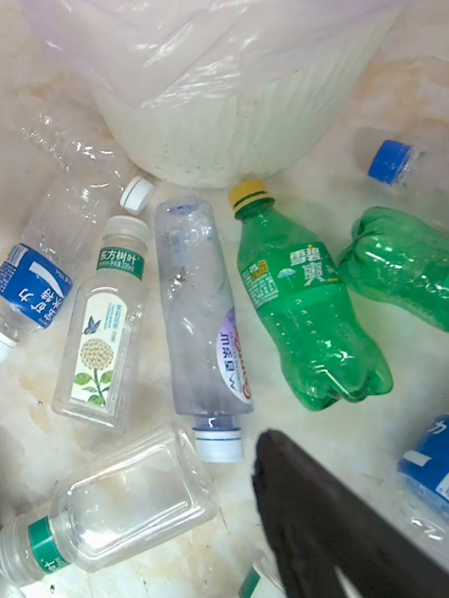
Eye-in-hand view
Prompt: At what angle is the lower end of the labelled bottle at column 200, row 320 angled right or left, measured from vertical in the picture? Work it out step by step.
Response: Ends: lower column 218, row 462; upper column 184, row 197
Result: 7 deg right.

